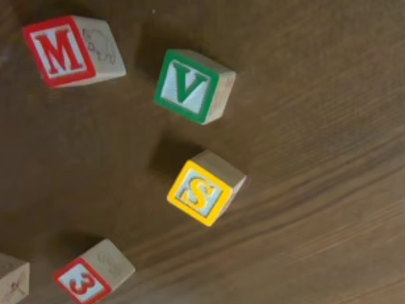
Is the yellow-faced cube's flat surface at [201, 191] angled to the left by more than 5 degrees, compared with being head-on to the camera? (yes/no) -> Yes
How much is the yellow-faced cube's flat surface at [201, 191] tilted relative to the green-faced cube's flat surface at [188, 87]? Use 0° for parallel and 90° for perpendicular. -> 0 degrees
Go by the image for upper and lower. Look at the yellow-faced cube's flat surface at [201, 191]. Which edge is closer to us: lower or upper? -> The upper edge
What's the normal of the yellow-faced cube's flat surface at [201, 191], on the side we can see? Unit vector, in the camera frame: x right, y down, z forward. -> [-0.36, 0.22, -0.91]
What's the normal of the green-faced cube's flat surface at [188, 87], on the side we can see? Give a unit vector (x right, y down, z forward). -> [-0.36, 0.21, -0.91]
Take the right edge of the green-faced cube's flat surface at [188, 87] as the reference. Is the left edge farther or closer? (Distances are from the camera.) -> Farther
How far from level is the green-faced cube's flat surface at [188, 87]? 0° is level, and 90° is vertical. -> 1 degree
